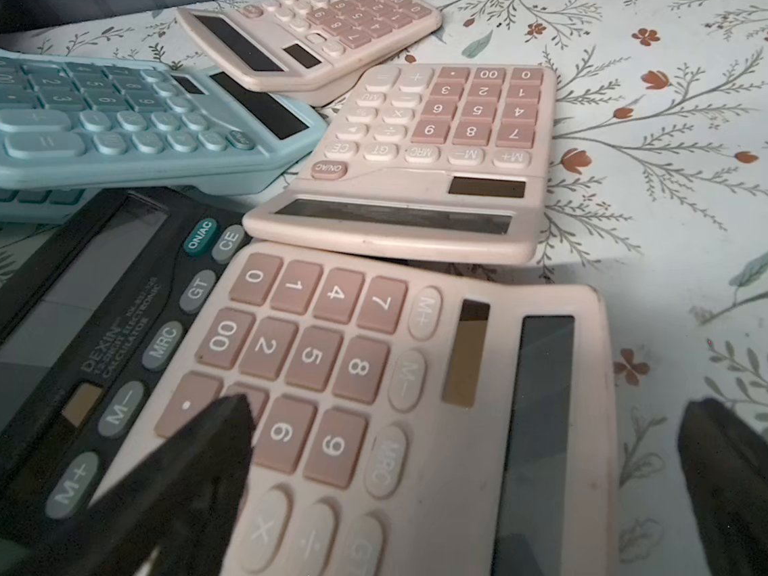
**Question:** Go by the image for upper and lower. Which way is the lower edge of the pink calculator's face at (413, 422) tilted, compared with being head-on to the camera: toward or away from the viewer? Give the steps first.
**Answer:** Normal (right, down, forward): x=-0.24, y=-0.49, z=-0.84
Result: Toward

